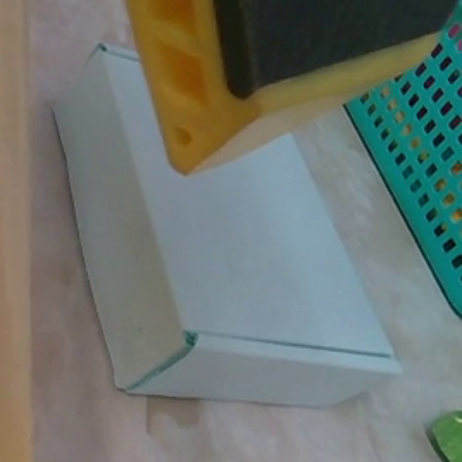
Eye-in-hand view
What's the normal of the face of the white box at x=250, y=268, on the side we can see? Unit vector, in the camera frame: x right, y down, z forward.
(0.59, -0.57, -0.57)
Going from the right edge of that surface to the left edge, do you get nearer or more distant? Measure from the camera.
Nearer
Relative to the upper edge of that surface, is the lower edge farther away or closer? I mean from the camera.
Closer
